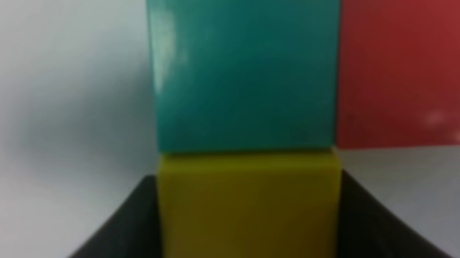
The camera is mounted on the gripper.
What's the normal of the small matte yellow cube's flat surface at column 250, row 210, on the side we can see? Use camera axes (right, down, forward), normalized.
[0.03, 0.35, -0.93]
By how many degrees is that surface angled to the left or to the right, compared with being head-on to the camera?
To the right by 5°
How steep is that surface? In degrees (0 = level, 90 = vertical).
2°
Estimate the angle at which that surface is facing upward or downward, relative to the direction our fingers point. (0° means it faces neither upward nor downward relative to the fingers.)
Upward by 8°
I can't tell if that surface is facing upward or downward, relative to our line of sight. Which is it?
Downward
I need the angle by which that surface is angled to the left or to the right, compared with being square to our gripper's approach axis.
0°
